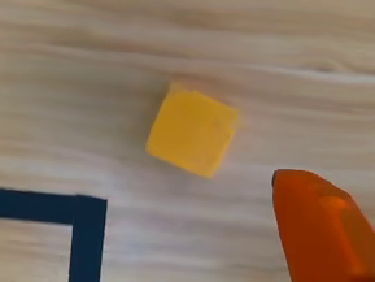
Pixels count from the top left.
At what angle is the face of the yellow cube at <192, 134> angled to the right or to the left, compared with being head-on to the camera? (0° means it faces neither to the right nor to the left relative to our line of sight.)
1 degree left.
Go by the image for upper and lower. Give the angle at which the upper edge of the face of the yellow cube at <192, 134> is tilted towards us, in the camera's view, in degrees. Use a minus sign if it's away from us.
10
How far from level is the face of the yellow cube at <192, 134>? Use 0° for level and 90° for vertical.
6 degrees.
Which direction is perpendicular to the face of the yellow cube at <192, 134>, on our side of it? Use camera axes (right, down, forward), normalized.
x=-0.02, y=0.18, z=-0.98
